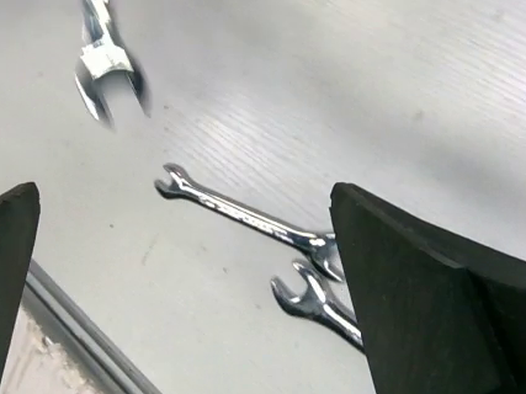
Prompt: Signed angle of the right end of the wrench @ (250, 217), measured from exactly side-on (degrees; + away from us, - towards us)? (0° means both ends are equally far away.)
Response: -19

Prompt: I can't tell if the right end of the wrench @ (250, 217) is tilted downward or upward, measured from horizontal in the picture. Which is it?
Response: Downward.

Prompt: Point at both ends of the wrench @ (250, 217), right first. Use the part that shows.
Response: (350, 263) and (158, 175)

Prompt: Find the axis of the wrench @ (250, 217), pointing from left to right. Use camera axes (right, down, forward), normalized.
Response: x=0.87, y=0.37, z=-0.31

